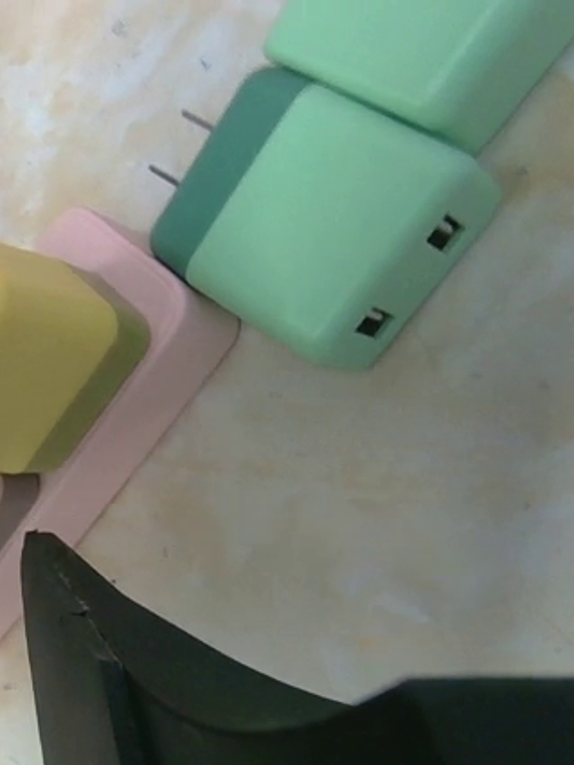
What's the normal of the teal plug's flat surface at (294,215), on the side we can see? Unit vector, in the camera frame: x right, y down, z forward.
x=-0.36, y=-0.09, z=-0.93
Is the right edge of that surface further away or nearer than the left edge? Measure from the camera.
Nearer.
